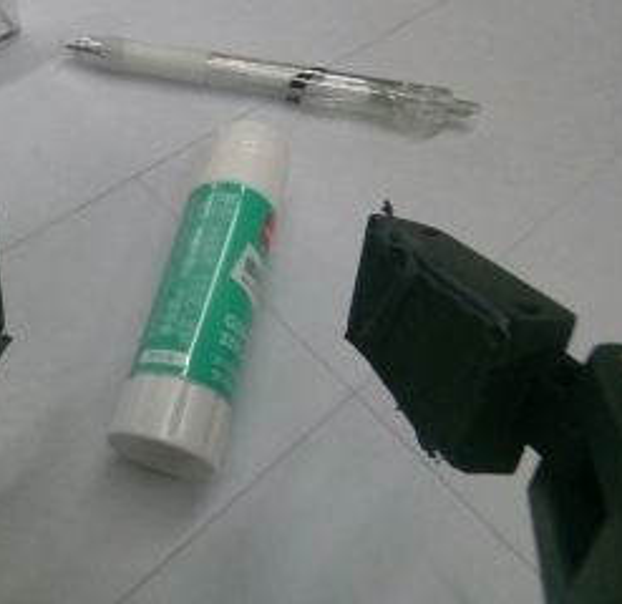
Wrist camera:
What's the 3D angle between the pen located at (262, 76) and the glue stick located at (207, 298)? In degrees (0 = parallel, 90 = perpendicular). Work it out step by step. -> Ends: left (66, 43); right (475, 114)
Axis, right to left (right, down, forward): (-0.95, -0.18, -0.26)
Other ends: upper (254, 122); lower (160, 470)
Other axis, lower to upper: (0.14, -0.85, 0.51)
Result: 84°.
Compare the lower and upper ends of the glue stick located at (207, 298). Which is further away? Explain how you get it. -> Ends: upper (254, 122); lower (160, 470)
Axis, lower to upper (right, down, forward): (0.14, -0.85, 0.51)
Result: The upper end.
